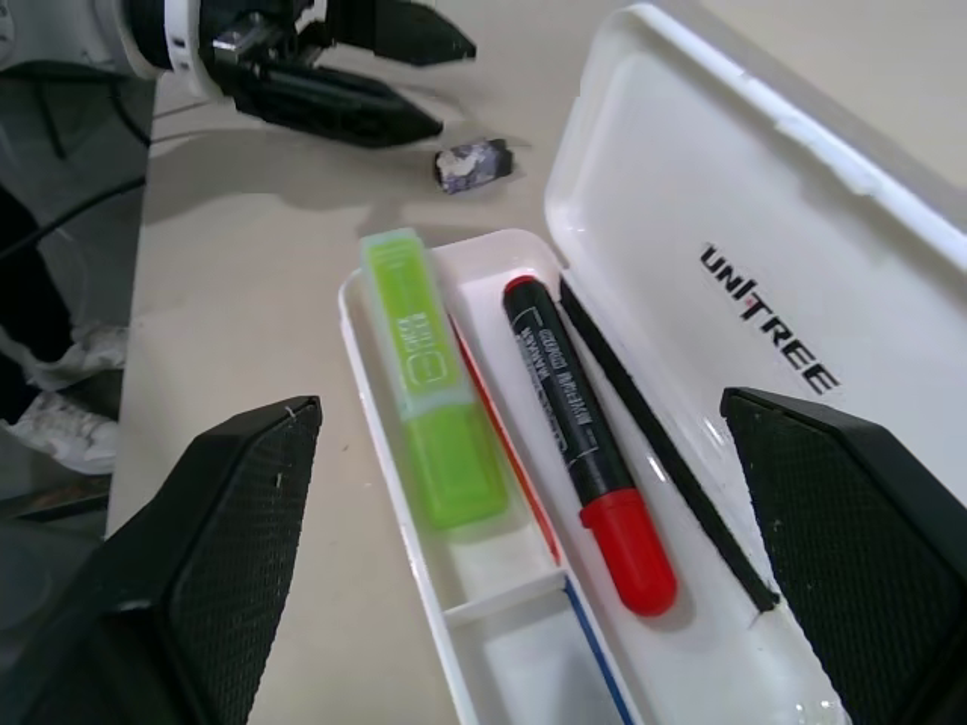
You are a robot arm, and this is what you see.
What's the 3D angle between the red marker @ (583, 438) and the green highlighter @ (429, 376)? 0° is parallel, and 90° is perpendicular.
9 degrees
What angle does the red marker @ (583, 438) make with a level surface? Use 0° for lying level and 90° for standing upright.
2 degrees
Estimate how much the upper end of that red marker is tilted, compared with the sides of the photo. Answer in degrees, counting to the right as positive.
-22
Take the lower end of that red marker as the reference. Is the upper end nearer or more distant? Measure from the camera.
more distant
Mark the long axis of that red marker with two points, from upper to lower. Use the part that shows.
(517, 278) and (656, 615)
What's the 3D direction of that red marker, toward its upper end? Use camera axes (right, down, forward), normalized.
x=-0.25, y=-0.77, z=0.59
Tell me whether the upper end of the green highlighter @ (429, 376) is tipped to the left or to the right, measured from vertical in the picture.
left
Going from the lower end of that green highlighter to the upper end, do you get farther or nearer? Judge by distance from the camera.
farther
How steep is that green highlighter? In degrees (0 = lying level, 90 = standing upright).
11 degrees
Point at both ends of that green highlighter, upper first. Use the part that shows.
(387, 231) and (472, 521)
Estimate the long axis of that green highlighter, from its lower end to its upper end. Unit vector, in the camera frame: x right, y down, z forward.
x=-0.29, y=-0.84, z=0.45
